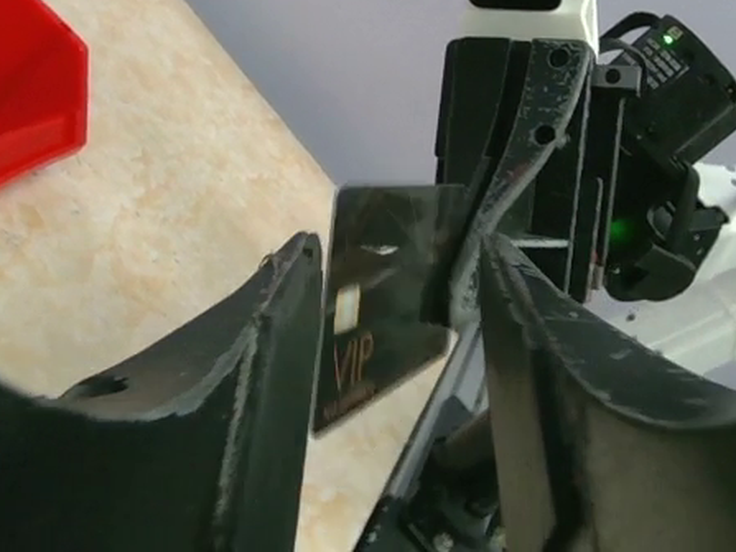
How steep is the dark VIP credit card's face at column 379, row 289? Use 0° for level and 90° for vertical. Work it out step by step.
Normal (right, down, forward): (0.87, 0.12, -0.47)
Up: (0.72, -0.58, -0.39)
Result: 42 degrees

